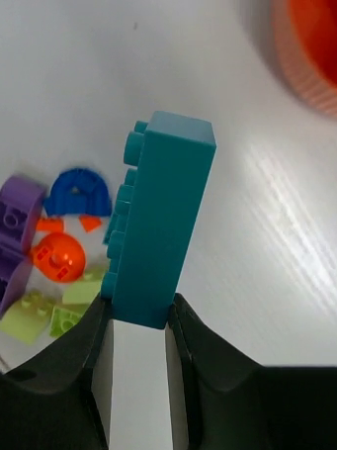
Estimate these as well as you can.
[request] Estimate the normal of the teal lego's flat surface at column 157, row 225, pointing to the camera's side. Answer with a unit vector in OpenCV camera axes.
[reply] (-0.08, 0.39, -0.92)
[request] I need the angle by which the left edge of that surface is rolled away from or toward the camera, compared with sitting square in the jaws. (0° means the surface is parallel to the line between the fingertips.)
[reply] 8° away
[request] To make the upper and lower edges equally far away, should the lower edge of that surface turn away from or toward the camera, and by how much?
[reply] turn it 23° toward the camera
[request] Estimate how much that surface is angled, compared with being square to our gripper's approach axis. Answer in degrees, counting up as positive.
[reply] 23
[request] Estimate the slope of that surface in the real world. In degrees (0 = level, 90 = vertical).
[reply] 13°
